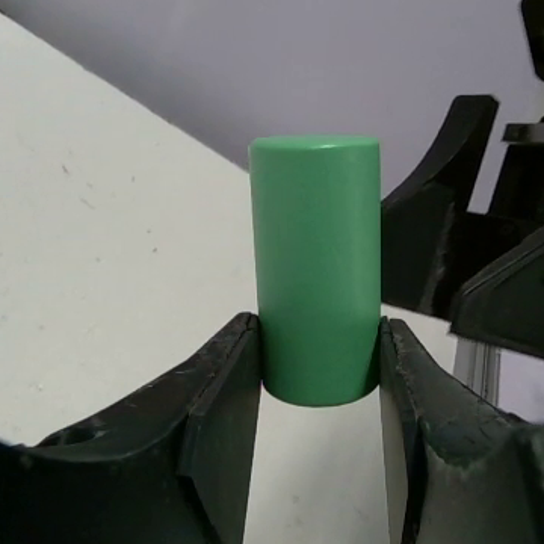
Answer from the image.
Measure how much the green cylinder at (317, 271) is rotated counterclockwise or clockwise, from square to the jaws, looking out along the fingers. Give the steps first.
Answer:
Ends: upper (313, 136); lower (322, 405)
Axis, lower to upper (right, down, forward): (-0.05, -0.96, -0.27)
Fingers: (0.08, -0.78, 0.62)
Result: Counterclockwise by 1°.
